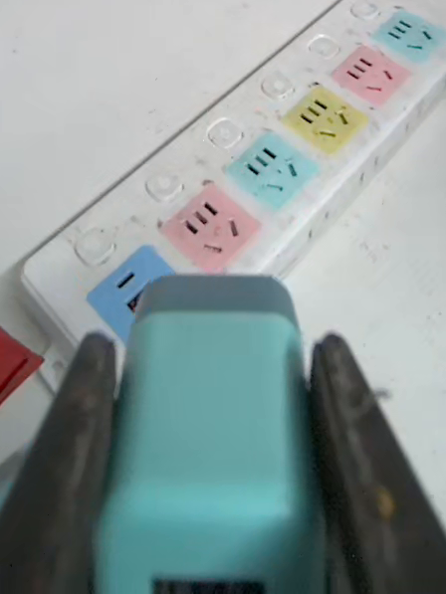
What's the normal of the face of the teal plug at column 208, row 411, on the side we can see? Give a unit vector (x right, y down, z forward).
x=-0.07, y=-0.78, z=-0.62
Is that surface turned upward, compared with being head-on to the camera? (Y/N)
Y
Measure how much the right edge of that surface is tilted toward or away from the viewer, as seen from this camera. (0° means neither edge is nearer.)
Toward by 7 degrees
